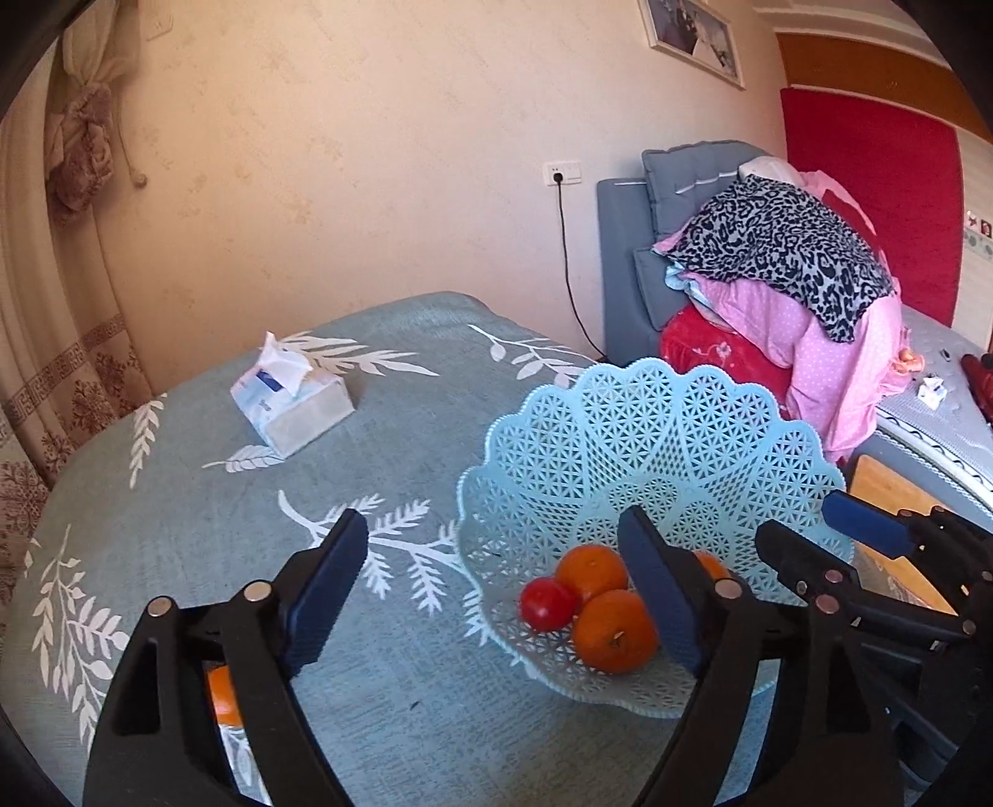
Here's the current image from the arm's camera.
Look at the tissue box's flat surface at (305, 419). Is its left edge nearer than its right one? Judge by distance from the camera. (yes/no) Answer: Yes.
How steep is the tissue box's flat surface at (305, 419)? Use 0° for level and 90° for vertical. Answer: 85 degrees.
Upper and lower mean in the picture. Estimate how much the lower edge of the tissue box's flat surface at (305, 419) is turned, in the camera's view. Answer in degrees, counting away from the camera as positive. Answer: 16
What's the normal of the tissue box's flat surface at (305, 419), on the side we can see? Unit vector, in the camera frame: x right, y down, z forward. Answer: (0.75, 0.23, -0.61)
